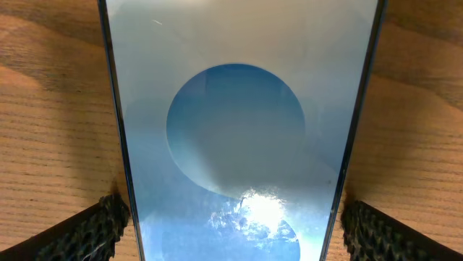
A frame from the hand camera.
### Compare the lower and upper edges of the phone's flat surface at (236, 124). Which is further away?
lower

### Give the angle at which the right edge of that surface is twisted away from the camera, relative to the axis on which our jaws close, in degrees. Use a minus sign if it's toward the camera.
0

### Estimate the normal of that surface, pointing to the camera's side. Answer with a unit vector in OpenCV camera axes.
(-0.01, 0.36, -0.93)

